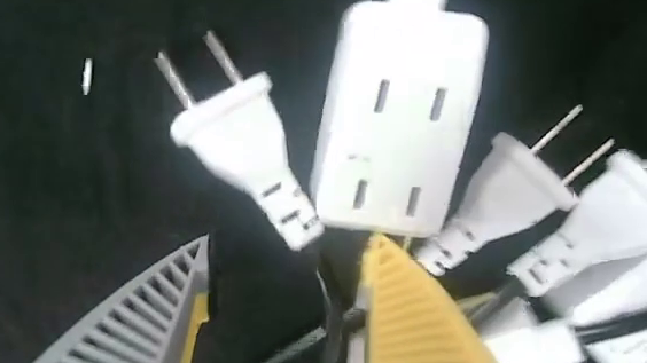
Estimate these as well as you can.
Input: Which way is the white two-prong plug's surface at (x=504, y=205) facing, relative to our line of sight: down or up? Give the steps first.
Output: Normal (right, down, forward): (-0.30, 0.33, -0.89)
Result: down
